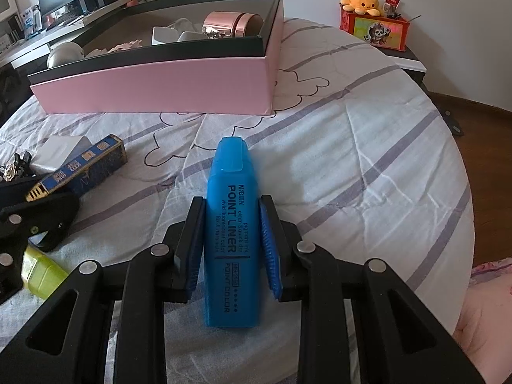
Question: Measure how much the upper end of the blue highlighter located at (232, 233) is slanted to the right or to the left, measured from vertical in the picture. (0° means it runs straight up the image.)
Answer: to the left by 1 degree

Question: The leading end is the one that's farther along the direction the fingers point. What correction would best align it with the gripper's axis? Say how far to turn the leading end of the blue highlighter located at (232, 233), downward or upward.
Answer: turn it downward by 36 degrees

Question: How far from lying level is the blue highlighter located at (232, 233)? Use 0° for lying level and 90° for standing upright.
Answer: 6 degrees

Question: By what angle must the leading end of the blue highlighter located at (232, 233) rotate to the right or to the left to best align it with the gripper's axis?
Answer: turn it to the right by 1 degree

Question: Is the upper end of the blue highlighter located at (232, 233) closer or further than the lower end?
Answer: further

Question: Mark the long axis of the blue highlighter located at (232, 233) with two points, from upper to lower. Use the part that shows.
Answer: (231, 137) and (233, 327)

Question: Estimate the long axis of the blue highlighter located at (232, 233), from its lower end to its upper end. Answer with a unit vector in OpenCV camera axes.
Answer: (-0.07, -0.89, 0.46)

